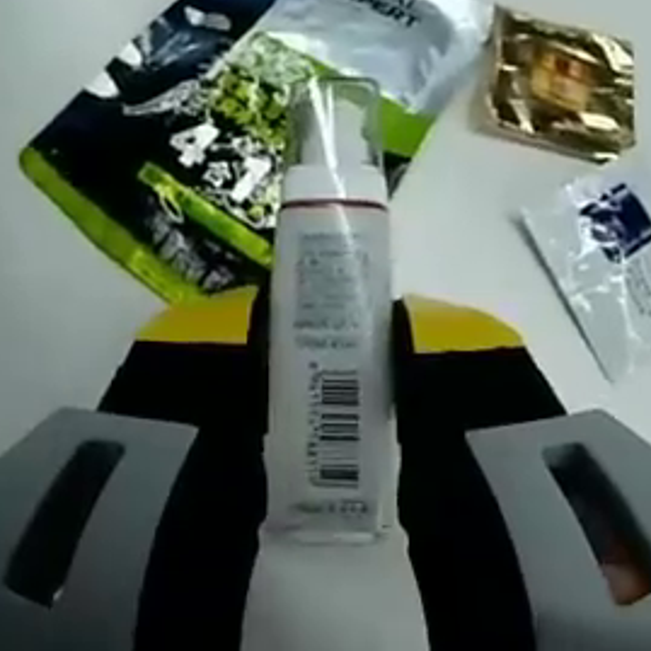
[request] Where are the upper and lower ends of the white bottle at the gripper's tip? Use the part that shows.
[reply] 338,78 and 324,543
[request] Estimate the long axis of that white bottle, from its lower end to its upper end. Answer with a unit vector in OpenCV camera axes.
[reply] [0.03, -0.97, 0.23]
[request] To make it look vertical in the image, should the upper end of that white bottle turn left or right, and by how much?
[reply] turn it 2° left
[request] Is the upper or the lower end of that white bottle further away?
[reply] the upper end
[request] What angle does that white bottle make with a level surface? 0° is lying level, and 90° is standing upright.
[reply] 1°
